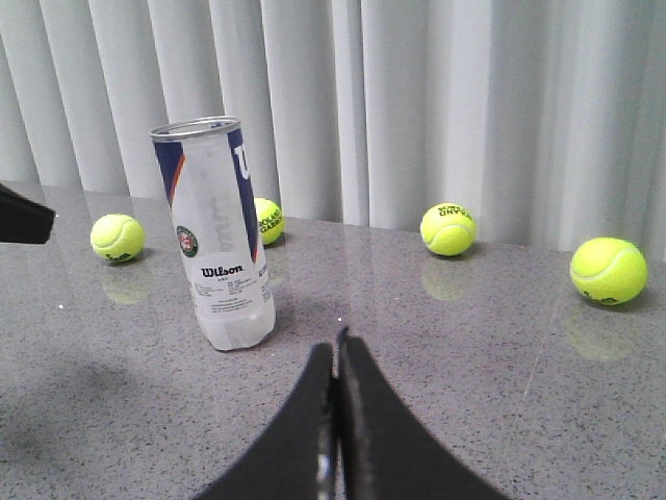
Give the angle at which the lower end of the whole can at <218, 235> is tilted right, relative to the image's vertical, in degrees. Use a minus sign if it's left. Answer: 13
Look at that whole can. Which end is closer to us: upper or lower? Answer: upper
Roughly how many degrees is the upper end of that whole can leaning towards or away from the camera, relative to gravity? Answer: 3° towards
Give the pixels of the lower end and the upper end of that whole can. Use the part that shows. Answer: <243, 348> and <191, 120>
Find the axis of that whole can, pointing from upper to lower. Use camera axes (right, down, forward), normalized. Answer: x=0.11, y=0.89, z=0.43
